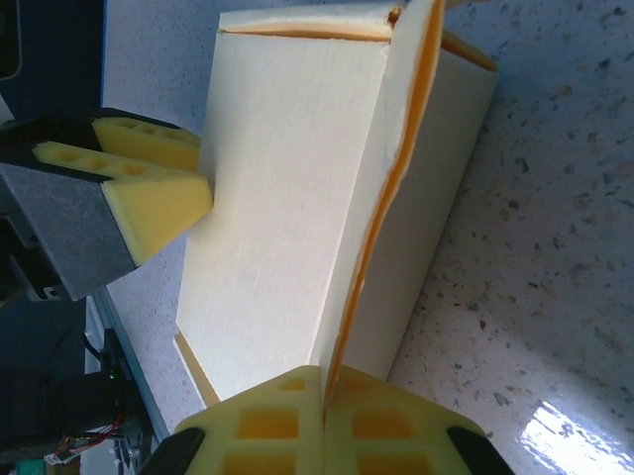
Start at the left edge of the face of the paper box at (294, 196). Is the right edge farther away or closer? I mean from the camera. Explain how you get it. Normal (right, down, forward): [-0.78, 0.03, -0.62]
Result: Closer
